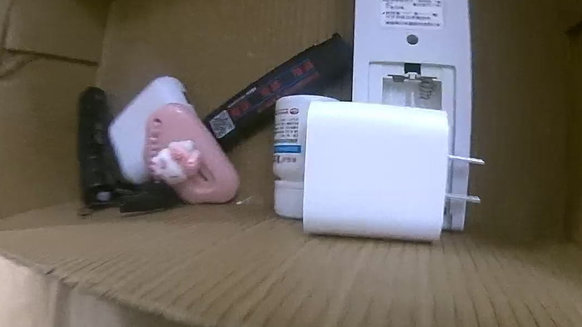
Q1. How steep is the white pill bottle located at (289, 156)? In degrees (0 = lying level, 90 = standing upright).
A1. 23 degrees

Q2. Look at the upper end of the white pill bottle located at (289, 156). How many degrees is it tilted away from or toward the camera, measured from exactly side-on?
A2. toward by 1 degree

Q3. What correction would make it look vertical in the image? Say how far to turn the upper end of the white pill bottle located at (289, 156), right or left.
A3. turn it left by 2 degrees

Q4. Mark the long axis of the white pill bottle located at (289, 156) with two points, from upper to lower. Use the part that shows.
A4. (292, 94) and (287, 218)

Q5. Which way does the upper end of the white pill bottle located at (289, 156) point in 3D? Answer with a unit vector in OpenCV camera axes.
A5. (0.03, -1.00, -0.04)

